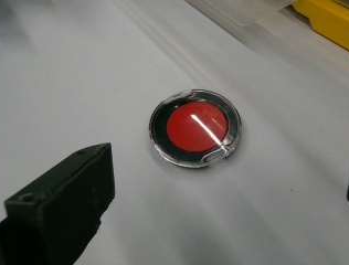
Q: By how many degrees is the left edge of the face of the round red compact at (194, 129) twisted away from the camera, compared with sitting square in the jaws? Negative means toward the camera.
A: 0
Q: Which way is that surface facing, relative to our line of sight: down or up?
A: Up.
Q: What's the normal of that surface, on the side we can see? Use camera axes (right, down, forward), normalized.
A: [-0.11, -0.51, -0.85]
